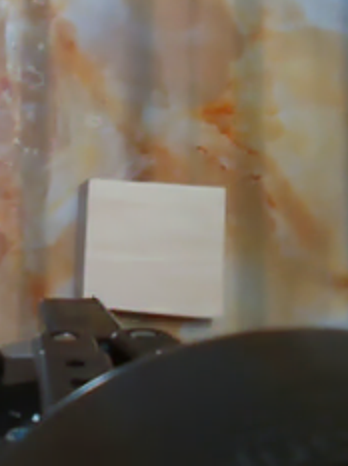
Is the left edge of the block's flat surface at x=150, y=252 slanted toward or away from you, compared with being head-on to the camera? Toward me
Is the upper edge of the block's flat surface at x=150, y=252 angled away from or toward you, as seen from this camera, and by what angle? Toward me by 2°
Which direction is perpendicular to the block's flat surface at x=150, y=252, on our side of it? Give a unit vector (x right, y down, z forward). x=0.21, y=0.02, z=-0.98
